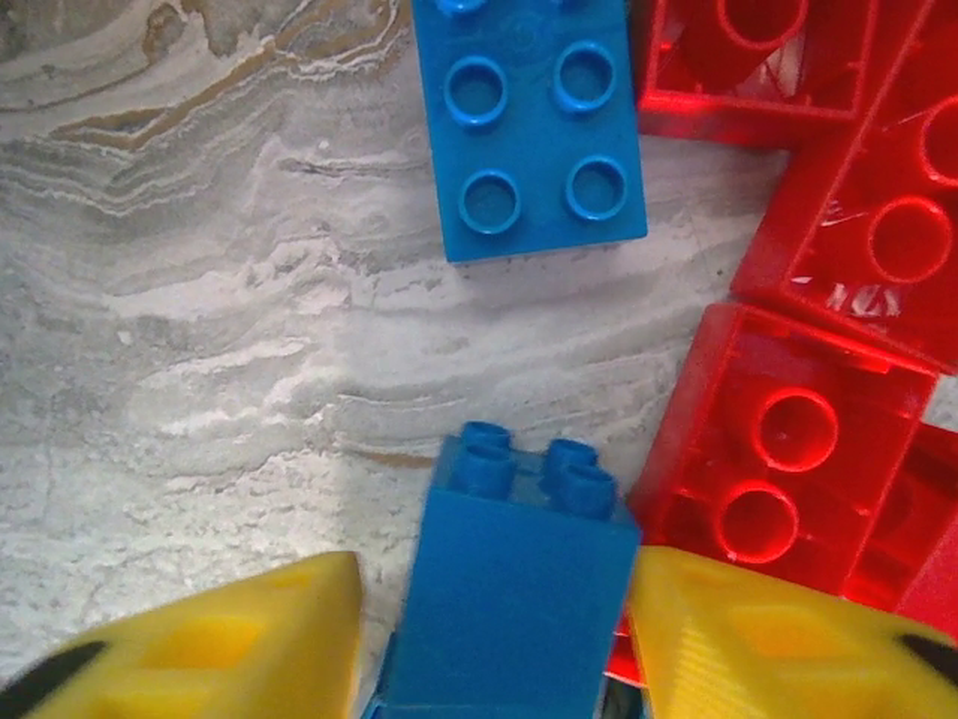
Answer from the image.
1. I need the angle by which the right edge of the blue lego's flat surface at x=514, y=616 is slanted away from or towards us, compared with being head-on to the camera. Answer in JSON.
{"direction": "away", "degrees": 4}
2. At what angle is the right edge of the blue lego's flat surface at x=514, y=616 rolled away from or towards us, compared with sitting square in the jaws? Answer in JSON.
{"direction": "away", "degrees": 2}
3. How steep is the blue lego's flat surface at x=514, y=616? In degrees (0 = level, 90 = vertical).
2 degrees
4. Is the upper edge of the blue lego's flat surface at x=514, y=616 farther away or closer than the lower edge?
closer
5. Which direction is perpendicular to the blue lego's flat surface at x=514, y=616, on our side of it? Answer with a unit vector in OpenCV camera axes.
x=0.00, y=0.08, z=-1.00
